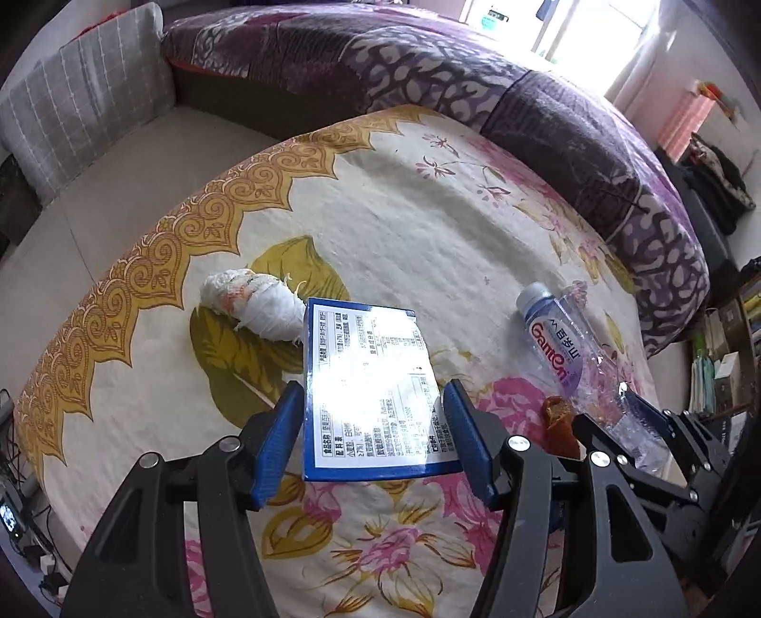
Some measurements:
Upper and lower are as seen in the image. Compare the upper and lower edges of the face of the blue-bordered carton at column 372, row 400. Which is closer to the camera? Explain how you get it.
Normal (right, down, forward): x=0.26, y=-0.69, z=-0.68
Result: lower
